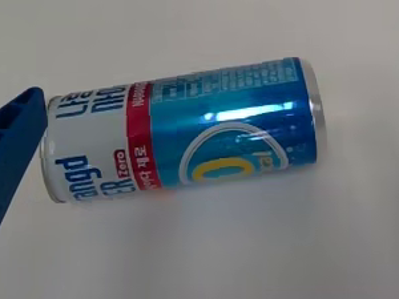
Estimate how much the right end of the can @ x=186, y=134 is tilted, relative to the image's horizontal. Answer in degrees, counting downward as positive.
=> -11
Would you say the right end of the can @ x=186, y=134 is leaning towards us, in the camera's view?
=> Yes
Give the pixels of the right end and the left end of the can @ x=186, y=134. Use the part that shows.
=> x=322, y=108 and x=41, y=161
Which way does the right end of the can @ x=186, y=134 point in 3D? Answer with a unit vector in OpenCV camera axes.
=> (0.98, -0.16, -0.12)
